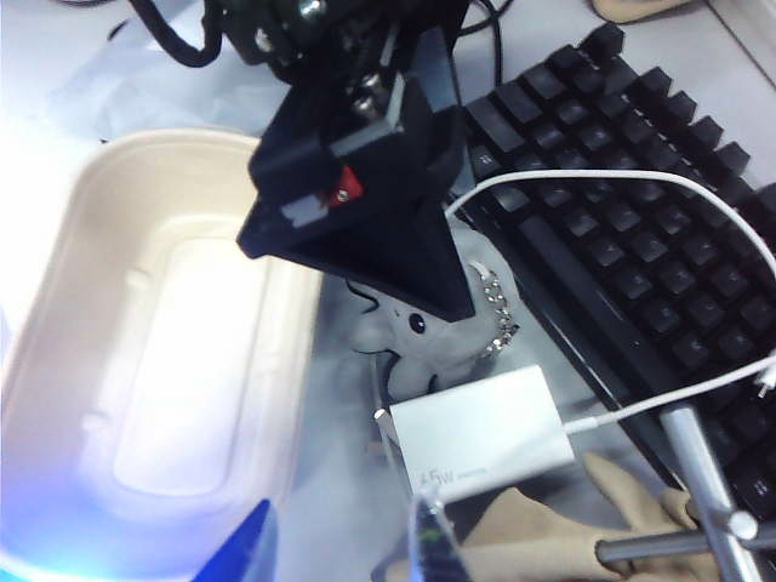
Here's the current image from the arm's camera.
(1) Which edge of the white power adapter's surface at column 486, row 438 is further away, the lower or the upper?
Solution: The upper edge
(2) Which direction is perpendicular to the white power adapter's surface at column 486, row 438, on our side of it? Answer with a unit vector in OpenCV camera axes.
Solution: [-0.04, -0.39, -0.92]
